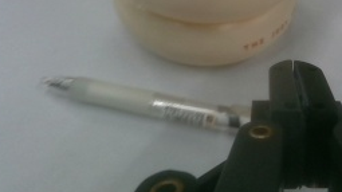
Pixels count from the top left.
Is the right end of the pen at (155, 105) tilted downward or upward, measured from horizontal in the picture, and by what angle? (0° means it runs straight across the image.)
Down by 11°
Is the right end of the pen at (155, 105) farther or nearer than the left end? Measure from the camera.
Nearer
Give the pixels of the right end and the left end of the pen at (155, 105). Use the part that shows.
(248, 123) and (41, 82)
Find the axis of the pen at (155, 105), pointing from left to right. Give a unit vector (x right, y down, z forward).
(0.94, 0.21, -0.27)
